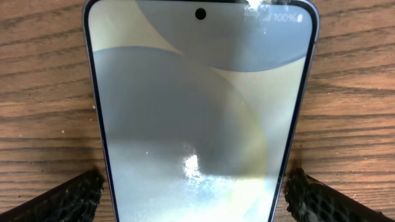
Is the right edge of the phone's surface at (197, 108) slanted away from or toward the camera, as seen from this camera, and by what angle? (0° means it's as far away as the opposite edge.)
1 degree toward the camera
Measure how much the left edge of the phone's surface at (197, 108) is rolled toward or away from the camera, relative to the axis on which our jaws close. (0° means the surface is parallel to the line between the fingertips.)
1 degree away from the camera
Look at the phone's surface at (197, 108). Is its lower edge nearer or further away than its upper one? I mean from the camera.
further away
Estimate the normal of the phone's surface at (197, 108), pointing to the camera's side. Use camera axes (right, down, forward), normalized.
[-0.02, 0.38, -0.92]
